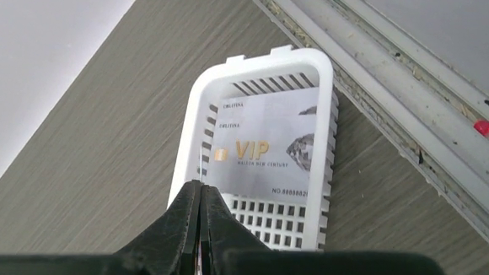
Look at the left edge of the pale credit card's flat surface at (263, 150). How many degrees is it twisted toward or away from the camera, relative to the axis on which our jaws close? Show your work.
Normal (right, down, forward): [-0.56, -0.27, -0.79]
Line between the fingertips: [0.99, 0.01, 0.10]
Result: 40° away from the camera

